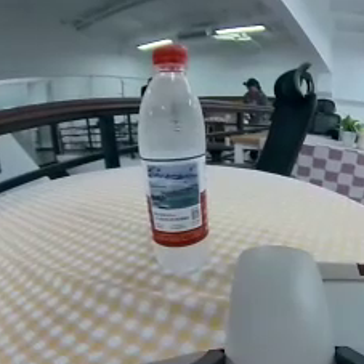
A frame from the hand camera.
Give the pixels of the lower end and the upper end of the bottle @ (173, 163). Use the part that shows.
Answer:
(187, 272) and (168, 45)
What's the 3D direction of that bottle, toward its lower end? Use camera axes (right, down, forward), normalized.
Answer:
[0.09, 0.98, 0.17]
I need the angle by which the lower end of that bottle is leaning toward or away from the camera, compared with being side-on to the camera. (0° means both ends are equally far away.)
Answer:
away by 7 deg
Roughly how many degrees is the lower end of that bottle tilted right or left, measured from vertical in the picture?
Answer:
right by 5 deg
